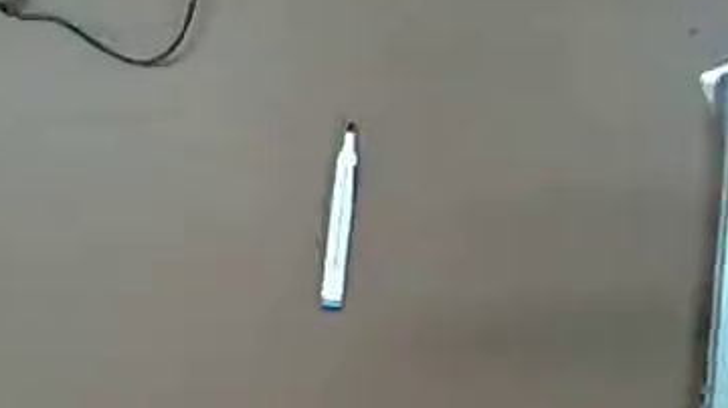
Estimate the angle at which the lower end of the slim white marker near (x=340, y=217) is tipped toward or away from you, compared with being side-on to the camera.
away from me by 5°
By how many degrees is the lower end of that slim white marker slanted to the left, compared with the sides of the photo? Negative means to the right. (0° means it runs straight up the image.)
6
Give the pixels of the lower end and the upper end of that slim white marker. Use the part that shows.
(x=330, y=310) and (x=351, y=124)
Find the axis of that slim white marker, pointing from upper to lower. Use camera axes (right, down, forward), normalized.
[-0.11, 0.99, 0.06]
